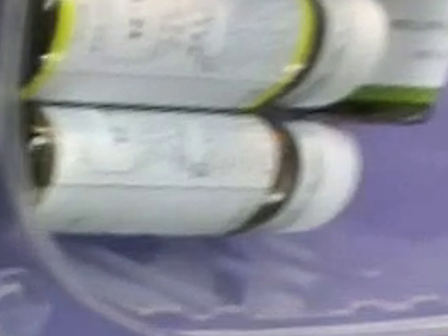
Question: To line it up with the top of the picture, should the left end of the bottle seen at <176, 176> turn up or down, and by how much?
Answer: turn it 1 degree down

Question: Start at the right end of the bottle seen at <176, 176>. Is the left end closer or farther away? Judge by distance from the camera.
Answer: closer

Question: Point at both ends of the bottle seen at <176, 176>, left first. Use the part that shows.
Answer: <11, 172> and <360, 180>

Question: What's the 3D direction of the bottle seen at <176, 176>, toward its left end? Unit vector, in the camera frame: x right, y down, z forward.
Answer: (-0.65, -0.09, -0.75)

